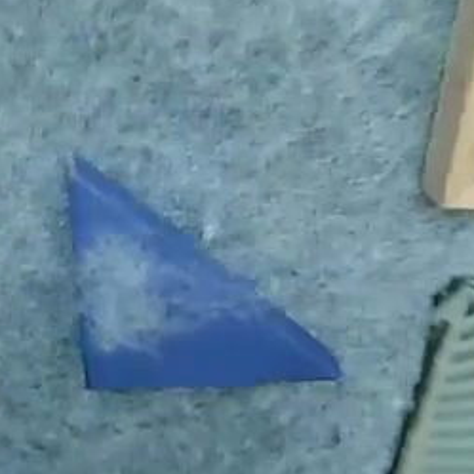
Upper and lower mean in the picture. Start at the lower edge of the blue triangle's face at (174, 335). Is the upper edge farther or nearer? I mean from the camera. Nearer.
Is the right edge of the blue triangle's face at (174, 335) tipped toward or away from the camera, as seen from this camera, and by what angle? 0 deg.
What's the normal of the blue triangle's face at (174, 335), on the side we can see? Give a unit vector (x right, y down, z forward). x=0.07, y=0.44, z=-0.89
